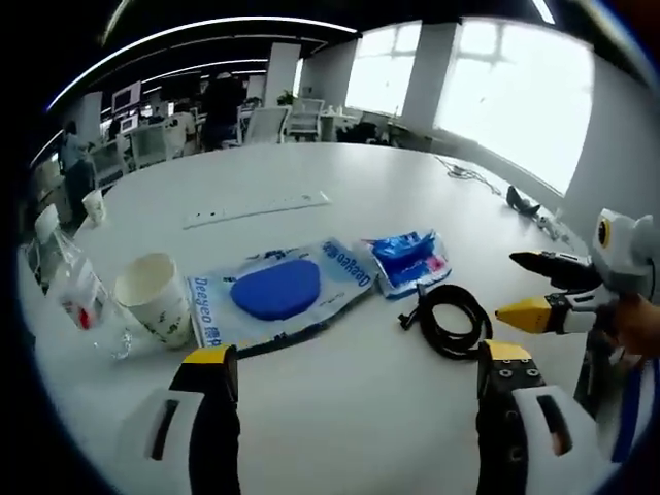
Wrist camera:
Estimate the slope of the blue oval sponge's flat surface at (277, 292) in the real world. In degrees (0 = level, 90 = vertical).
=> 2°
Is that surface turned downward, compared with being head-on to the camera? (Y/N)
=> N
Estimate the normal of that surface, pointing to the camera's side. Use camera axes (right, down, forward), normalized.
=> (0.11, -0.79, -0.60)
